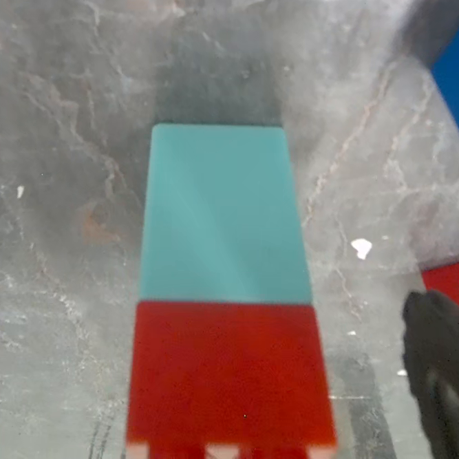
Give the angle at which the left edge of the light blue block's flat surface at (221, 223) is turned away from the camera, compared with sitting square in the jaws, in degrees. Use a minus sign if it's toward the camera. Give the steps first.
Normal (right, down, forward): [0.09, -0.49, -0.87]
Line between the fingertips: [1.00, -0.02, 0.08]
Result: -2

